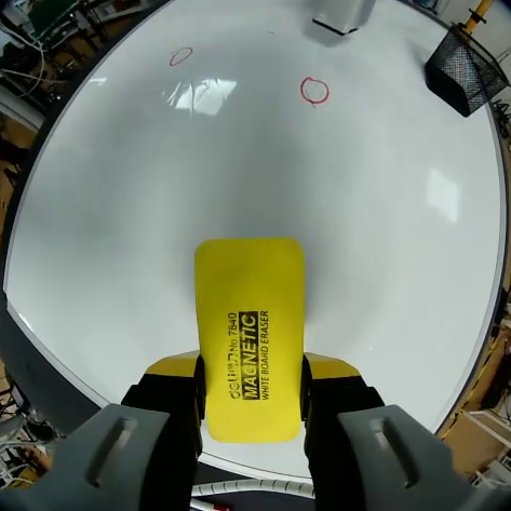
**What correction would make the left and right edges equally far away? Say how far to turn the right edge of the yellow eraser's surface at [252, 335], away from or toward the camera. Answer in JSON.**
{"turn": "toward", "degrees": 1}

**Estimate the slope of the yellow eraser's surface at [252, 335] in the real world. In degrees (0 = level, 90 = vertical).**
7°

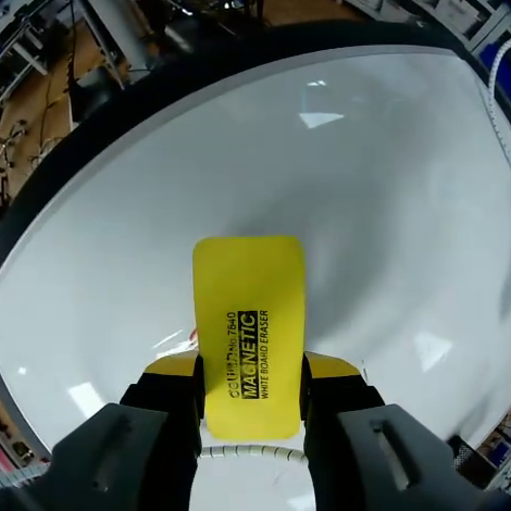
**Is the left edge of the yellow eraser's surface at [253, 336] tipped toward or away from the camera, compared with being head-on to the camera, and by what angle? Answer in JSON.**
{"direction": "none", "degrees": 0}

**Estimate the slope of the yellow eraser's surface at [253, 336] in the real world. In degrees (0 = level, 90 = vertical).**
1°

